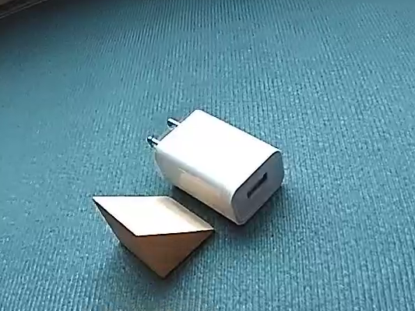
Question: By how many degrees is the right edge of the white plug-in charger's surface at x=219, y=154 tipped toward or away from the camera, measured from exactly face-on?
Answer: 16° toward the camera

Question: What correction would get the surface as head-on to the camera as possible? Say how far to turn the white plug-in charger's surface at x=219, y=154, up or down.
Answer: turn it 41° down

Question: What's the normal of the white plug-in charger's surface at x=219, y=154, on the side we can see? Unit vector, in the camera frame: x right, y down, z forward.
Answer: x=-0.23, y=-0.64, z=-0.73

